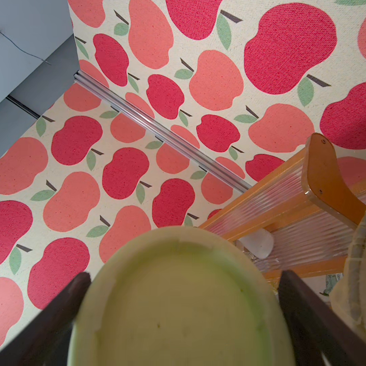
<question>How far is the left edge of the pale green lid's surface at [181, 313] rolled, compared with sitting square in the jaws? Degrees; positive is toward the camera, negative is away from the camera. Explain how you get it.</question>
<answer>Normal (right, down, forward): [0.11, -0.46, -0.88]
Line between the fingertips: [1.00, 0.01, 0.00]
Result: 6</answer>
